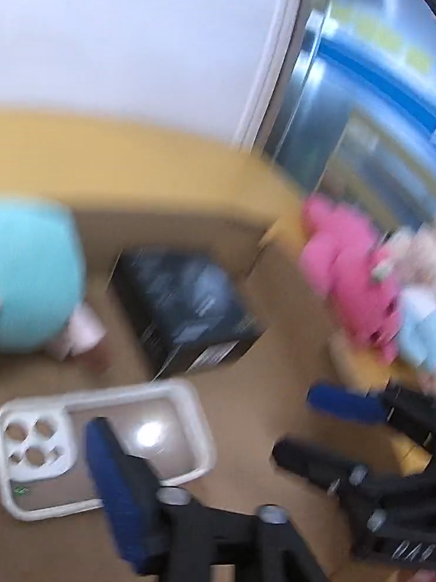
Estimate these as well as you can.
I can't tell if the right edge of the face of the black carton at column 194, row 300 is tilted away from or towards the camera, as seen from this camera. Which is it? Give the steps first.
Normal (right, down, forward): x=0.49, y=-0.66, z=-0.56
Result: away from the camera
